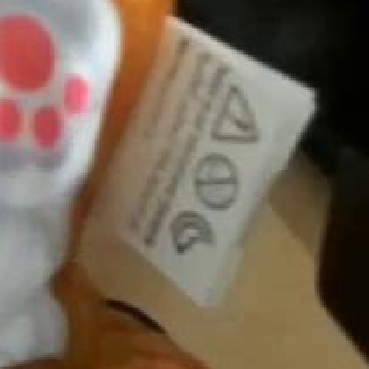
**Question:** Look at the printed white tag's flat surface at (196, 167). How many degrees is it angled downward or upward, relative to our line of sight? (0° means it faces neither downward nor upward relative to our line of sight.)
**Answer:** downward by 4 deg

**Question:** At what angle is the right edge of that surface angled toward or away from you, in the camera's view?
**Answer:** toward me by 32 deg

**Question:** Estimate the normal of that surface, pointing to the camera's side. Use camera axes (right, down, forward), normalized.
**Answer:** [-0.53, 0.06, -0.84]

